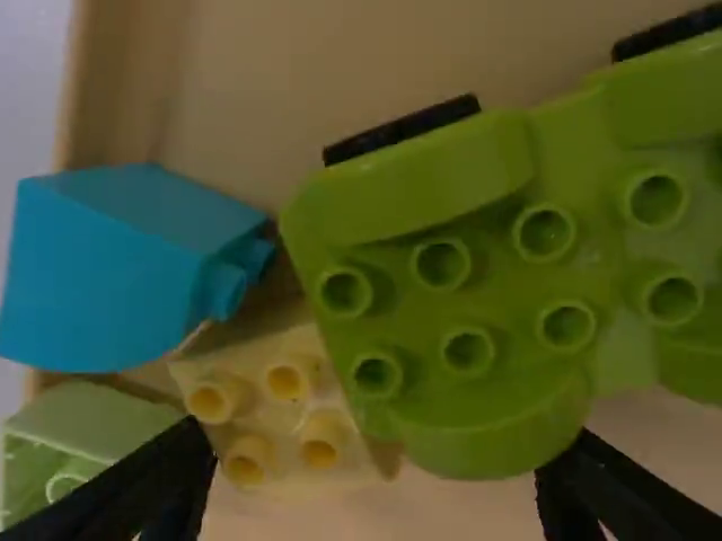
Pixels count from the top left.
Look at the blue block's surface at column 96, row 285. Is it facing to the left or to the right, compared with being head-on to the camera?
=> left
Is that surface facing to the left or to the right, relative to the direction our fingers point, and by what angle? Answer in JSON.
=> {"direction": "left", "degrees": 3}
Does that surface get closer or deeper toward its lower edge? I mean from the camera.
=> deeper
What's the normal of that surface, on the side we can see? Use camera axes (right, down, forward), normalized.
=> [-0.08, 0.29, -0.95]
